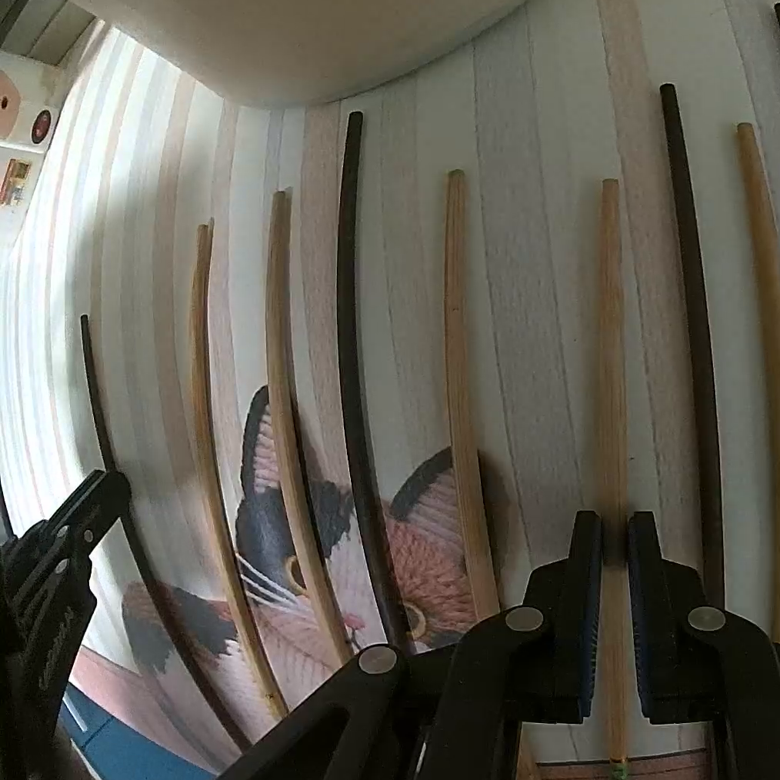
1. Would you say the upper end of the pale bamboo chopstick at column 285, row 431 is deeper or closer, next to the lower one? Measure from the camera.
Closer
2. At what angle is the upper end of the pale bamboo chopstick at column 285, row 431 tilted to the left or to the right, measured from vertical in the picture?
7 deg left
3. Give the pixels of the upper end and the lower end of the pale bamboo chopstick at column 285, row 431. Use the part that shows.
column 283, row 191 and column 343, row 665
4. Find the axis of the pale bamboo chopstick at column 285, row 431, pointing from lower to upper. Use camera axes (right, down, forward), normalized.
(-0.08, -0.99, -0.08)
